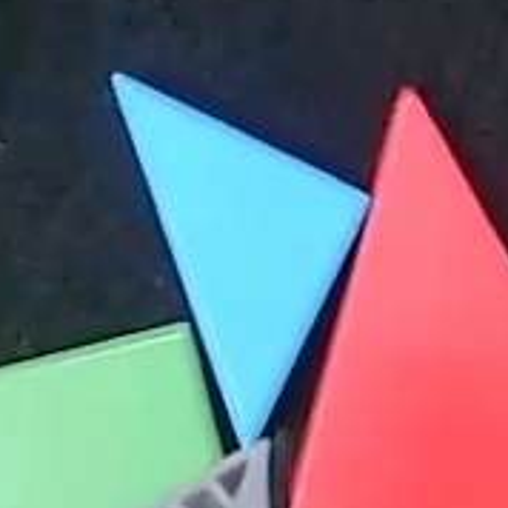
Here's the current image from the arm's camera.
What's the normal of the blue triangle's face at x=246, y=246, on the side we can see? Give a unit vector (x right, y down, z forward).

[-0.01, -0.02, -1.00]

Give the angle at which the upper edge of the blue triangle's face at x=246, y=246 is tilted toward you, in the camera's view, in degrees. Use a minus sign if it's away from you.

-1

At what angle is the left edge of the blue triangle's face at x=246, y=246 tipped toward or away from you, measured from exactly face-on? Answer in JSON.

{"direction": "away", "degrees": 1}

